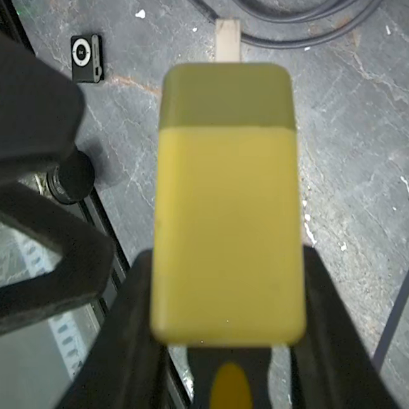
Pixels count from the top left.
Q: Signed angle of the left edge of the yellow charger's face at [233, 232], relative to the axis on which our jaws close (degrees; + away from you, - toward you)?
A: -1
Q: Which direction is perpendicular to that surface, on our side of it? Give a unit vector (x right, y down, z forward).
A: x=-0.04, y=-0.01, z=-1.00
